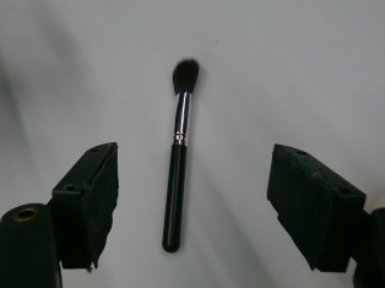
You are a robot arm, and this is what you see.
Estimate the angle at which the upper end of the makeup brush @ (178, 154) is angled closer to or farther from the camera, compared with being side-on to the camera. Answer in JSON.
{"direction": "farther", "degrees": 23}
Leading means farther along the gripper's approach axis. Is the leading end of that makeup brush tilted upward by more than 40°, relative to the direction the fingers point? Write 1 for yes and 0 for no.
1
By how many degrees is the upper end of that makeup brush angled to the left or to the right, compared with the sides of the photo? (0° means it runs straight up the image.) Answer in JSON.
{"direction": "right", "degrees": 5}
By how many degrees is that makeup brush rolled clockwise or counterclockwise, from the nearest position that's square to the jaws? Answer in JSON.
{"direction": "CW", "degrees": 7}
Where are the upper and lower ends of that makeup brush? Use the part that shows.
(187, 58) and (170, 252)
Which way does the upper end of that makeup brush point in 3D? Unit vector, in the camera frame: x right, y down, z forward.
[0.06, -0.92, 0.38]
